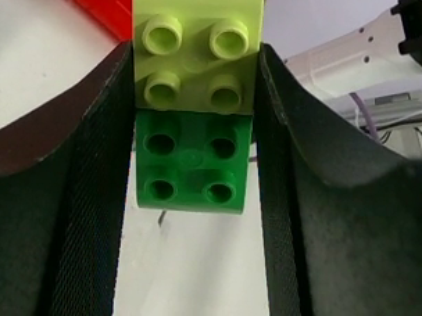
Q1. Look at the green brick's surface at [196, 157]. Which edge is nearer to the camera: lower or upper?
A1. Upper.

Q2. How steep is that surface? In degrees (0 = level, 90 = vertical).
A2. 76°.

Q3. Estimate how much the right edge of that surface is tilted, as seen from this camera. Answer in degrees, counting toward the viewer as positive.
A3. 2

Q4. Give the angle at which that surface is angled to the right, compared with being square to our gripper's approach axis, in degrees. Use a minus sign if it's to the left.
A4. 1

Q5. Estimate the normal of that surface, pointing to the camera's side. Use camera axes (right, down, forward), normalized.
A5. [0.00, 0.62, -0.79]

